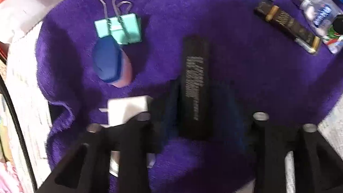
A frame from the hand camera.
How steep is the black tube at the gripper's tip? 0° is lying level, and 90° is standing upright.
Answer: 2°.
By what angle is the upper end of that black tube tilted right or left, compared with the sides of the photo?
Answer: Right by 2°.
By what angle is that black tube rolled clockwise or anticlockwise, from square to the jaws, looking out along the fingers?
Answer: Clockwise by 1°.
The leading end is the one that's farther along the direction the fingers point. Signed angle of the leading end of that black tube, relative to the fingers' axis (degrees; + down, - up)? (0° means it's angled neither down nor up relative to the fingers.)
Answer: -49
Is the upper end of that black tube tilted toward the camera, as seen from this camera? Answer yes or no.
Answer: No.
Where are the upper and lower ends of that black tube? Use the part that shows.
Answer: column 196, row 35 and column 193, row 140
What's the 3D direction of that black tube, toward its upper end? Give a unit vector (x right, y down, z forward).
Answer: (0.07, -0.99, 0.11)
